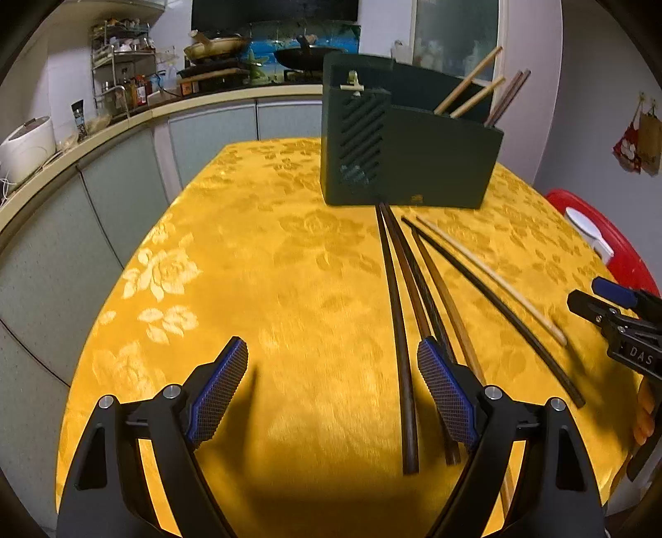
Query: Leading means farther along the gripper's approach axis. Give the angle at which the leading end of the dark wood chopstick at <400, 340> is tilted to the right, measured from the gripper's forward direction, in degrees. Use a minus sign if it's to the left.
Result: 3
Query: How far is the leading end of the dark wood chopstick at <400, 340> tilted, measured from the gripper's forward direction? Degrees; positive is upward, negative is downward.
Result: 29
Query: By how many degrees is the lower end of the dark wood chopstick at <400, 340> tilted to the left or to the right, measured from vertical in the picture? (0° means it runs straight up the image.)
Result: 7 degrees right
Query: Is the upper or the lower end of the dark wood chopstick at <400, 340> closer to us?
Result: Lower
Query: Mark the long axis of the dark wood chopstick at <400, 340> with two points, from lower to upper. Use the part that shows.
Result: <411, 474> and <377, 205>
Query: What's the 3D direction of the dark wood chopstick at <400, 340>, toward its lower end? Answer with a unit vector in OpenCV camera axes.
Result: (-0.05, 0.68, -0.73)
